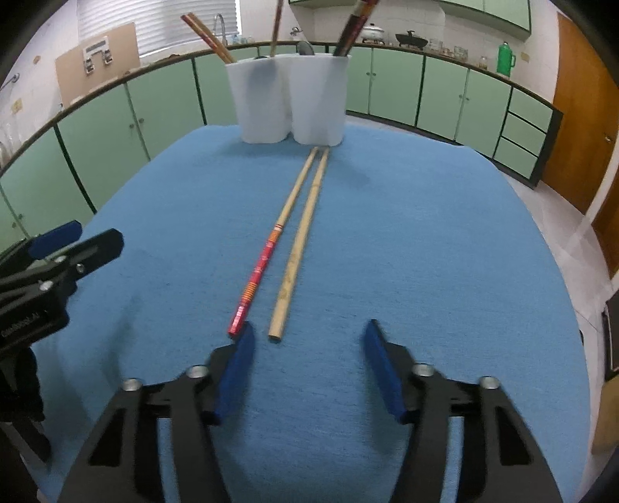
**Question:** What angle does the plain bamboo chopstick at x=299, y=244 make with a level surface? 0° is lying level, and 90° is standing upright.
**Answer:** 0 degrees.

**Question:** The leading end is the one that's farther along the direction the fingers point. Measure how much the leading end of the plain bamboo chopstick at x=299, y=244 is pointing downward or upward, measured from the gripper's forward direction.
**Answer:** 36 degrees up.

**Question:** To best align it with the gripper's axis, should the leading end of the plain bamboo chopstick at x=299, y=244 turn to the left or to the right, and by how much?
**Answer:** Turn it 12 degrees left.

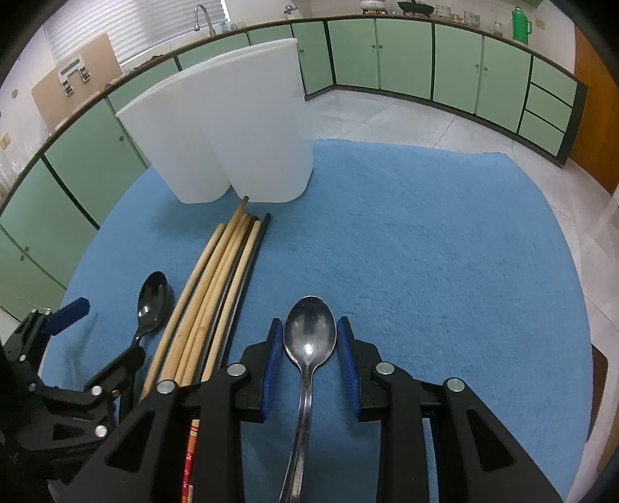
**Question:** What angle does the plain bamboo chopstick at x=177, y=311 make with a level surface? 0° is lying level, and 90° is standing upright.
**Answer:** 1 degree.

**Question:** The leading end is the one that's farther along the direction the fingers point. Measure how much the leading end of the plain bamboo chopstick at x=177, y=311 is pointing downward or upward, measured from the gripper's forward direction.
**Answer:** 42 degrees up.

